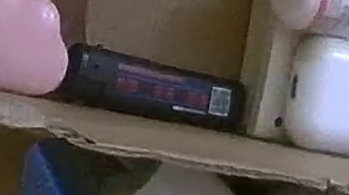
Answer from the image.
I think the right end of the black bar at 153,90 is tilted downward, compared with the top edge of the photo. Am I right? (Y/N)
Y

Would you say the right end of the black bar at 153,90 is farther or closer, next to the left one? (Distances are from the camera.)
farther

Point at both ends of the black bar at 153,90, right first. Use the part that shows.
246,112 and 59,68

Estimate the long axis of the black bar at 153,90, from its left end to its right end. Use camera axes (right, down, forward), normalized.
x=0.79, y=0.19, z=0.58

